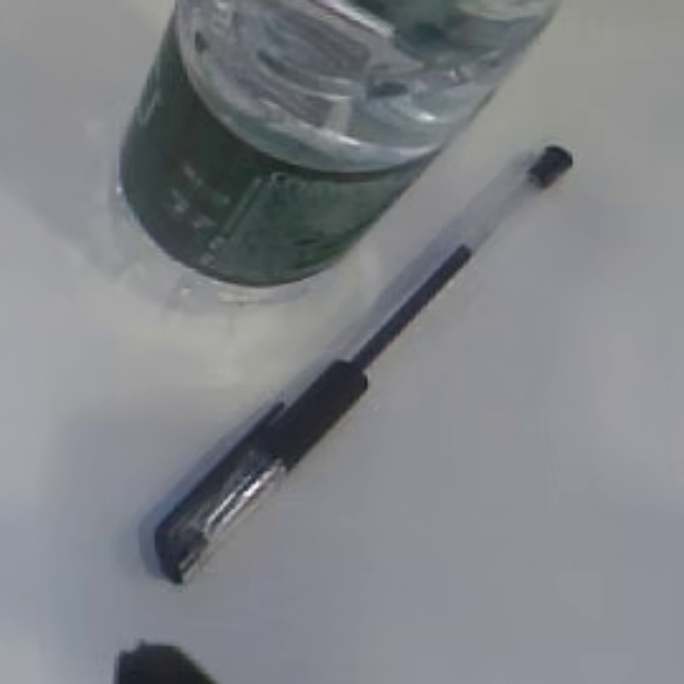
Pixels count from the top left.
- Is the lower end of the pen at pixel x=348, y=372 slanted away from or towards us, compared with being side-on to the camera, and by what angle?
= Towards by 31°
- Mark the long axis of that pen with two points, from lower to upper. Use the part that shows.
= x=159, y=570 and x=562, y=148
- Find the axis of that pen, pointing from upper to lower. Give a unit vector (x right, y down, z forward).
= [-0.58, 0.64, -0.50]
